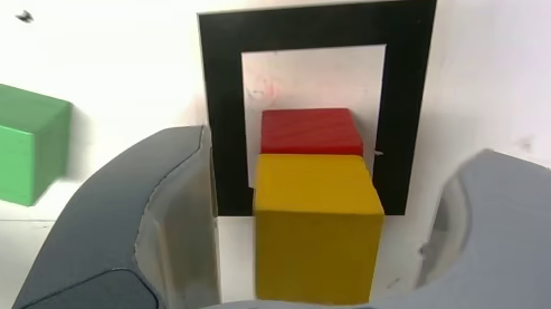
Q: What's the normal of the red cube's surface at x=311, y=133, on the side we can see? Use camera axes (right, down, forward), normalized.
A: [0.00, -0.88, -0.47]
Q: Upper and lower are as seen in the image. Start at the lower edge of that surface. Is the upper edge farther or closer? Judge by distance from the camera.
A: Farther.
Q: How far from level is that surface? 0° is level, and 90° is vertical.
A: 89 degrees.
